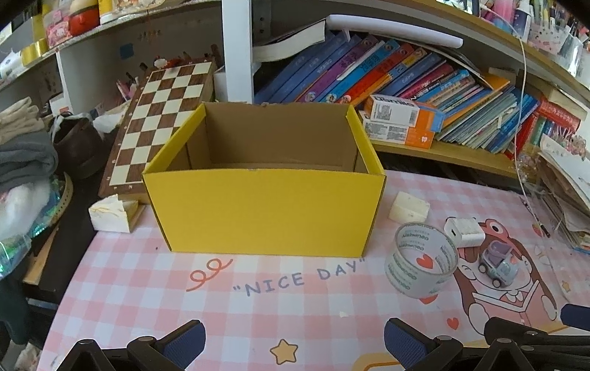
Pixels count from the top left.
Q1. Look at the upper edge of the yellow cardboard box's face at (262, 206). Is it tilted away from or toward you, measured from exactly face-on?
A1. toward

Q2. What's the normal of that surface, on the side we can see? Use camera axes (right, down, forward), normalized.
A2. (-0.02, 0.57, -0.82)

